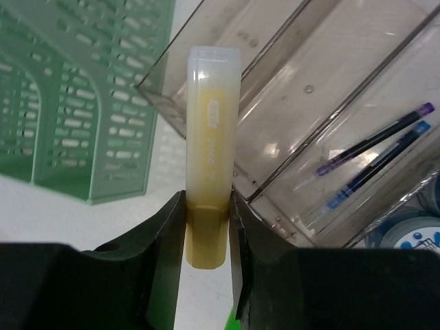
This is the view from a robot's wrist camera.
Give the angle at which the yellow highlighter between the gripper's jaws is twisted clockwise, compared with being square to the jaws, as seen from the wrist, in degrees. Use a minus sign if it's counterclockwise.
3
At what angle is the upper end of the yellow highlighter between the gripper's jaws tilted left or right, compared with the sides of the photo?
Right by 3°
